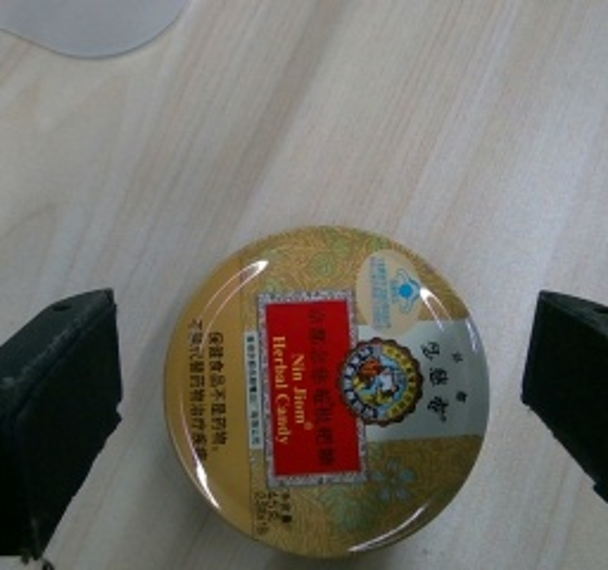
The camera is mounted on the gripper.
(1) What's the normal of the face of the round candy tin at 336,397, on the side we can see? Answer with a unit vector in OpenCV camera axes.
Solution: [0.06, -0.17, -0.98]
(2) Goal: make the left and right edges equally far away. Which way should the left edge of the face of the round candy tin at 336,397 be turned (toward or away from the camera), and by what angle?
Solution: turn it 7 deg away from the camera
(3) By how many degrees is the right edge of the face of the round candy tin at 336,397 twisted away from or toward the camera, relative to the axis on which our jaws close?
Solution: 1 deg away
